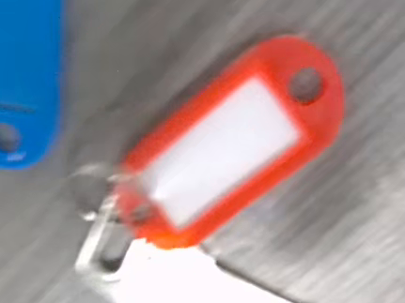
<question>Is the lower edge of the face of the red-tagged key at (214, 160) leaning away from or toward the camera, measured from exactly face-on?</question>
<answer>away</answer>
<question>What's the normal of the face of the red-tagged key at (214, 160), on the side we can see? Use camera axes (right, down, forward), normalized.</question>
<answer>(-0.11, 0.33, -0.94)</answer>
